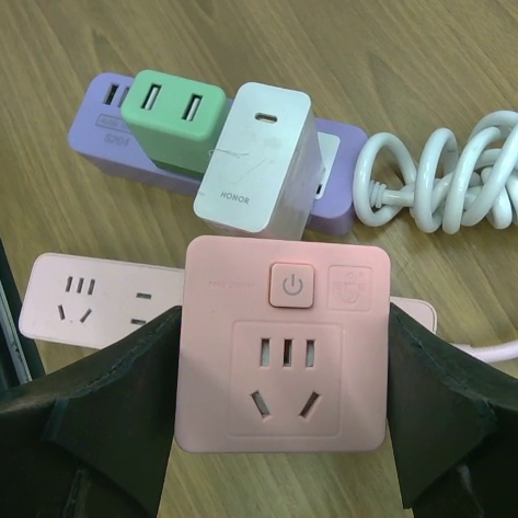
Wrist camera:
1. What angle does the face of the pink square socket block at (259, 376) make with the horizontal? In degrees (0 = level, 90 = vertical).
15°
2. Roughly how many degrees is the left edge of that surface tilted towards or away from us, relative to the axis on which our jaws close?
8° towards
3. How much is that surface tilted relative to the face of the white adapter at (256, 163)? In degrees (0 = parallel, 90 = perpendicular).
12°
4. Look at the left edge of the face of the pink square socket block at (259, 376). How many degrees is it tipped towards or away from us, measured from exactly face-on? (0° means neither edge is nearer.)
2° towards
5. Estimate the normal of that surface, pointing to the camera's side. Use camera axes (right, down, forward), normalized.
x=0.03, y=-0.13, z=-0.99
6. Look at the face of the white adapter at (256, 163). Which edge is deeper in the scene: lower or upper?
upper
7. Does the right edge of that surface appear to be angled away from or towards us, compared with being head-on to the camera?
towards
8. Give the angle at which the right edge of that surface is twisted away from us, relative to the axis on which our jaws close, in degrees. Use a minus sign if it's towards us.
-4
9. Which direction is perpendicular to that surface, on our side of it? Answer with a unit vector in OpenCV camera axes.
x=-0.17, y=-0.20, z=-0.97
